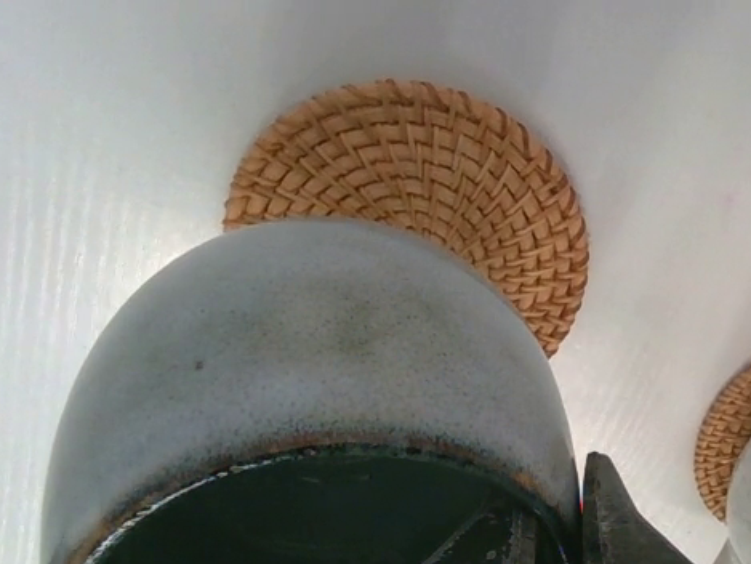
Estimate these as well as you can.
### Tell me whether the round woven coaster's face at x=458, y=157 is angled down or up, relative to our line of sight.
Down.

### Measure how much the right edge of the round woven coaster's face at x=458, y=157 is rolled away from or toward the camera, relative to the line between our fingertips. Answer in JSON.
{"direction": "away", "degrees": 6}

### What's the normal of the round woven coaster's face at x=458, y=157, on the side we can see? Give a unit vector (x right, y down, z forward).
(-0.14, 0.41, -0.90)

